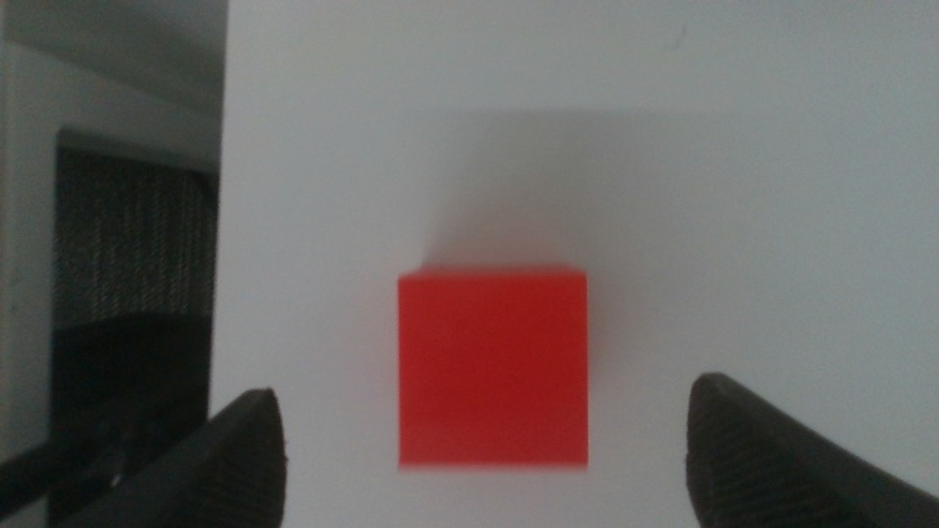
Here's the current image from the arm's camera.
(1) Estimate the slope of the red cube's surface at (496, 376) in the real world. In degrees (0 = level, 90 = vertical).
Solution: 3 degrees
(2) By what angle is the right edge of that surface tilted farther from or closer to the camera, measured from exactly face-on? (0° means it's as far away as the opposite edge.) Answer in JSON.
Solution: {"direction": "closer", "degrees": 2}
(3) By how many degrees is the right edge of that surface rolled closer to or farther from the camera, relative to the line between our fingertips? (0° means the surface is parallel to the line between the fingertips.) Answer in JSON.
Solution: {"direction": "closer", "degrees": 4}
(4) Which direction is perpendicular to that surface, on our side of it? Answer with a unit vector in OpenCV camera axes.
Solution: [-0.08, -0.05, -1.00]
